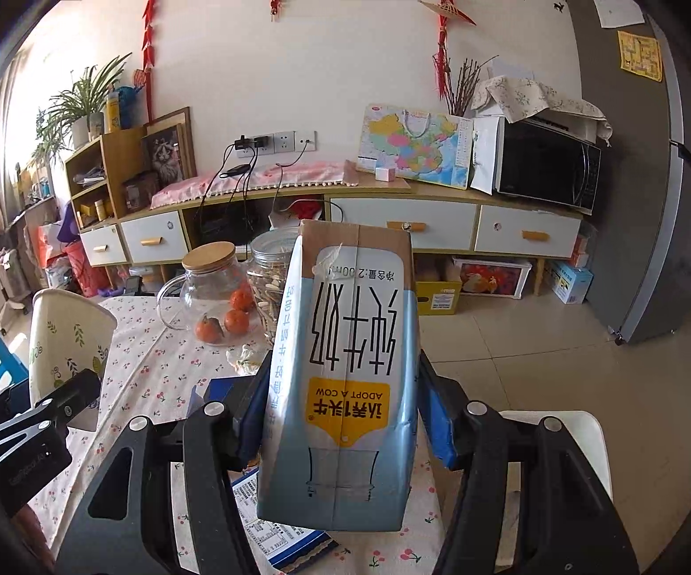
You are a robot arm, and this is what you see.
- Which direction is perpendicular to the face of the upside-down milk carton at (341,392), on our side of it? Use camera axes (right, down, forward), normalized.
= x=0.10, y=-0.40, z=-0.91
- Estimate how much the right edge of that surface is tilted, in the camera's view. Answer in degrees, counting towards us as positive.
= -5
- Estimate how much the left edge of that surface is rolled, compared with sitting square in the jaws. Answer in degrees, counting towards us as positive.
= 6
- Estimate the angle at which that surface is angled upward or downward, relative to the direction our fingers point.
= 39° upward.
